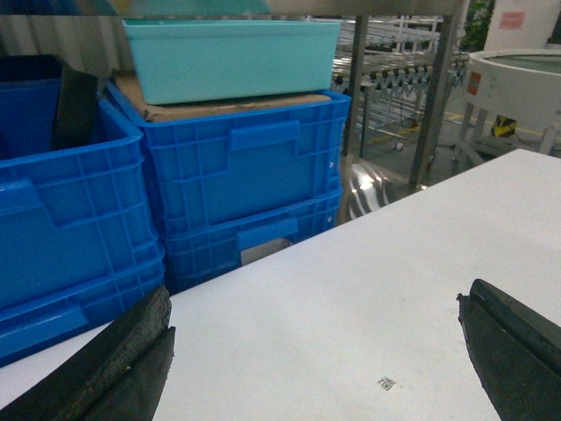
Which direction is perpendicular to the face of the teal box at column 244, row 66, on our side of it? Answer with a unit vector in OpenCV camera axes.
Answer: (0.43, 0.50, -0.76)
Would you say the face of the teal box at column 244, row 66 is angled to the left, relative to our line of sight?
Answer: No.
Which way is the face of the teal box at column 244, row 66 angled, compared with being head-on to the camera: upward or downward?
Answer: Down.
